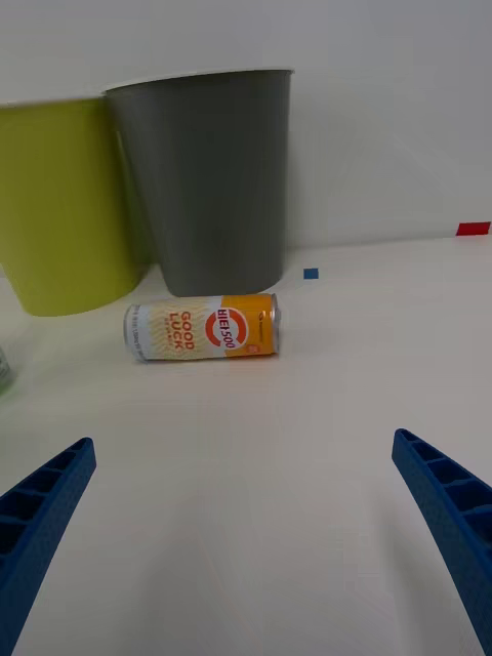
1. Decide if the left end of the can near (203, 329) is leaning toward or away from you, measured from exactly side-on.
Away from me.
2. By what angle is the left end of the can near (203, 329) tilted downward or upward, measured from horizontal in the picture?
Downward by 3 degrees.
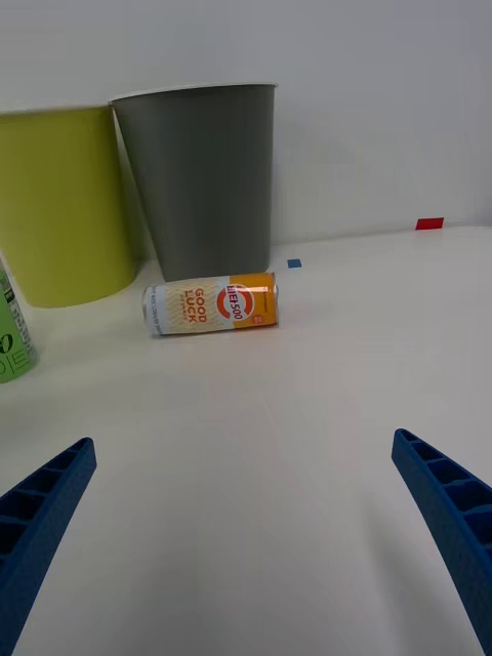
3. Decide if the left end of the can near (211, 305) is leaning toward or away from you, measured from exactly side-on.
Away from me.
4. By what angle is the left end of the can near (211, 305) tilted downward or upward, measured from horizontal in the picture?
Downward by 8 degrees.
